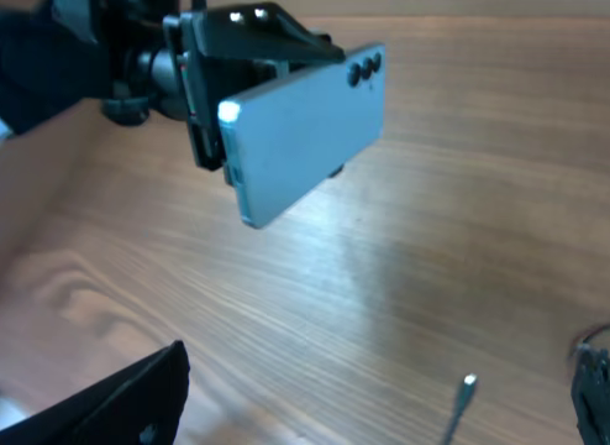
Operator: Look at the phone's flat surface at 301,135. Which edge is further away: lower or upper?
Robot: Lower.
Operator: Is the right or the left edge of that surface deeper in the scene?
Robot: Right.
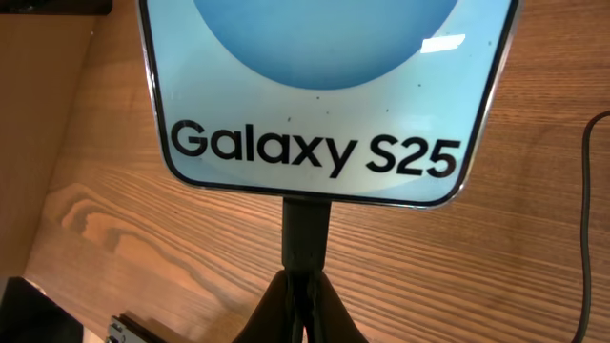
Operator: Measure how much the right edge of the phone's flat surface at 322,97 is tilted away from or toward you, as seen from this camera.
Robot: Toward by 5 degrees.
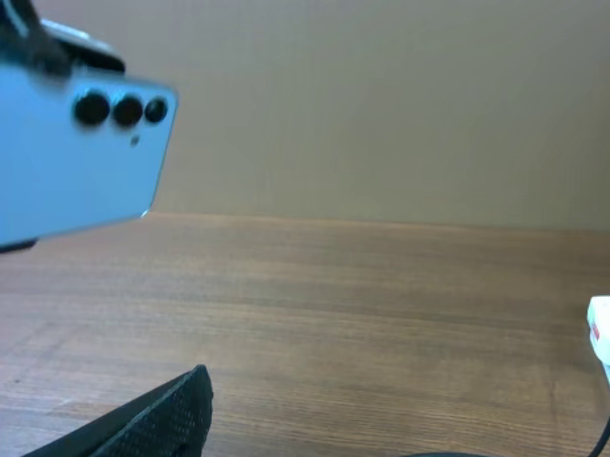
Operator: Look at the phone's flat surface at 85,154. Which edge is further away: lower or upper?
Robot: Lower.
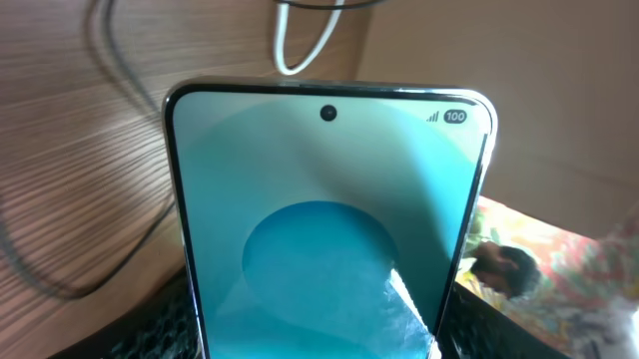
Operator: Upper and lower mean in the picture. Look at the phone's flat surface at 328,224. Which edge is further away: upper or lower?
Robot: Lower.
